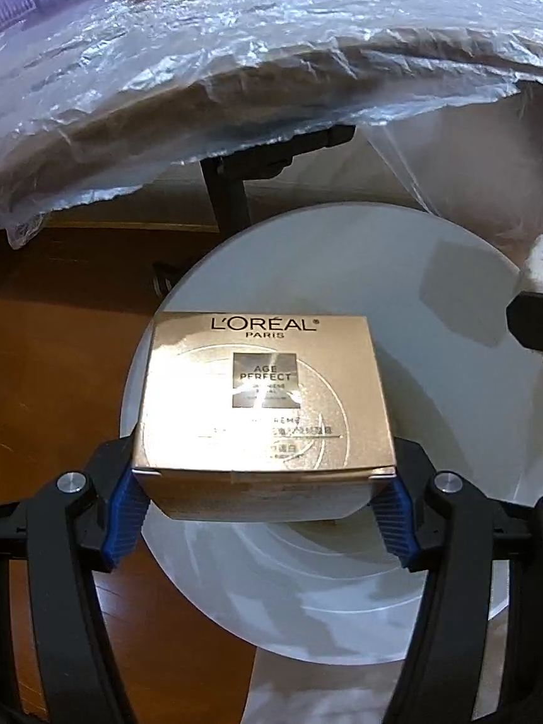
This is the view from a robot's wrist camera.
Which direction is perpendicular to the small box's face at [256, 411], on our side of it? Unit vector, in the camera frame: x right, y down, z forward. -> [0.05, -0.48, -0.87]
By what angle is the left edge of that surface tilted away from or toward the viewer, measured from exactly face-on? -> 1 degree toward
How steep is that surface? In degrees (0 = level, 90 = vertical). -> 13 degrees
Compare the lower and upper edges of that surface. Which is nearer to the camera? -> Lower
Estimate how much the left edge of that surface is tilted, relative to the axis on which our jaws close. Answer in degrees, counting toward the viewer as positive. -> 0
